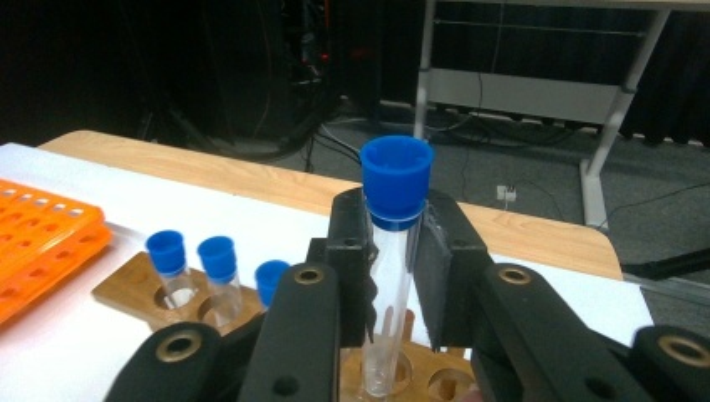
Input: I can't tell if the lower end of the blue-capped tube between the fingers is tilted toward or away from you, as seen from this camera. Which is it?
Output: Away
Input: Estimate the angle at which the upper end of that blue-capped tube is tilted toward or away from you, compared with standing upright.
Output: 1 deg toward
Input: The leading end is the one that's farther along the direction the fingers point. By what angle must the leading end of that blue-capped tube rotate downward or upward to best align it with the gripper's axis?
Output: Turn it 71 deg up
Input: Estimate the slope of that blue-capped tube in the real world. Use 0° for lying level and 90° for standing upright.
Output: 89 deg
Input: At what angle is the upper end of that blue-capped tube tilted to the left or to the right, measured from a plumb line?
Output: 0 deg
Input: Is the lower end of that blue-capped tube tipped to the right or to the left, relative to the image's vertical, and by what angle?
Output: 3 deg left
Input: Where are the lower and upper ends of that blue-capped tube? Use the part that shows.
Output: (383, 397) and (398, 136)
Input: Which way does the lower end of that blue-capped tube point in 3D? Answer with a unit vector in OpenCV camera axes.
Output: x=0.02, y=0.80, z=0.61
